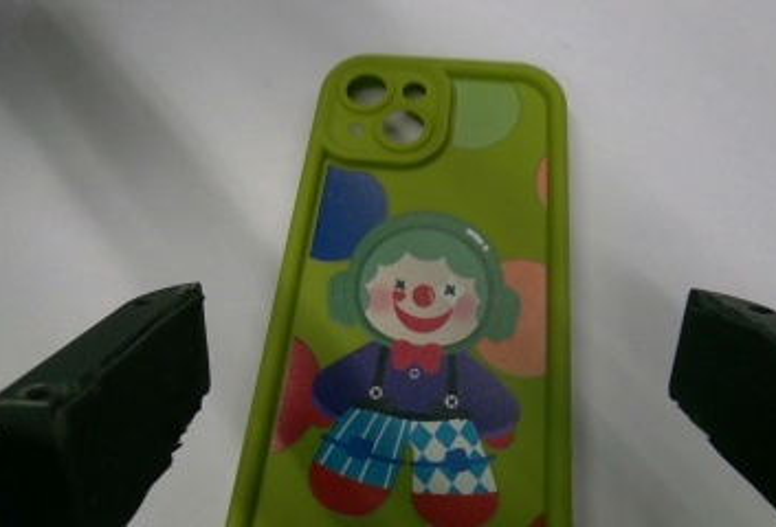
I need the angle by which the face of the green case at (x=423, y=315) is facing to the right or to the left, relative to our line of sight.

0°

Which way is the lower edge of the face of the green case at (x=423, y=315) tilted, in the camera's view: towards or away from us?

towards us

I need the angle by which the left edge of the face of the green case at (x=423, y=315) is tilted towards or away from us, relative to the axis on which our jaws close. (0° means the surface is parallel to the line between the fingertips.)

4° away from us

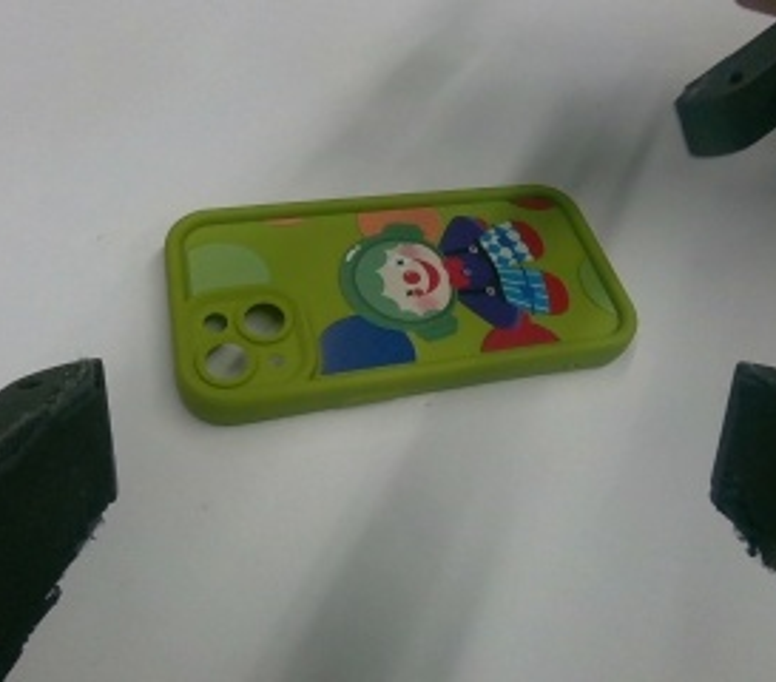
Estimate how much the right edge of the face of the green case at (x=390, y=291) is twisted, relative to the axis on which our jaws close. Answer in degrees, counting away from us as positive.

7

